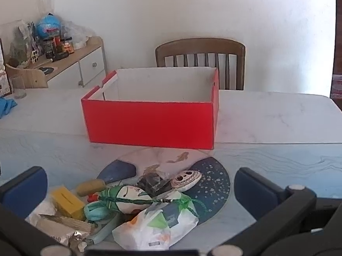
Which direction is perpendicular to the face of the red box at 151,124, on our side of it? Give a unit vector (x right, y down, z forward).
[-0.19, 0.54, -0.82]
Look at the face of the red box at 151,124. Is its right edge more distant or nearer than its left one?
nearer
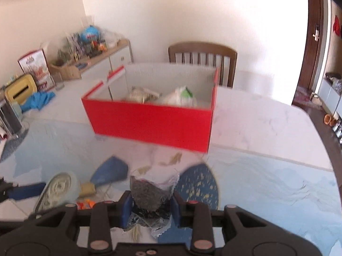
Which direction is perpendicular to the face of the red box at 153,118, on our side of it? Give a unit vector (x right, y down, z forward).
[-0.27, 0.66, -0.70]
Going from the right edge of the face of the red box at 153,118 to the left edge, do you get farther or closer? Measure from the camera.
farther
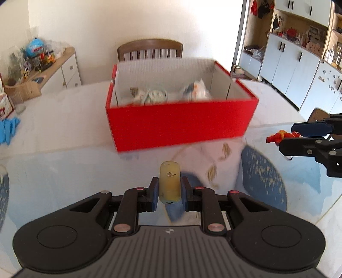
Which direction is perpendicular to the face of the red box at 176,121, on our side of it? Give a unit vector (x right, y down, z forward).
[0.20, 0.76, -0.62]
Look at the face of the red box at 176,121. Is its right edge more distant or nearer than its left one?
more distant
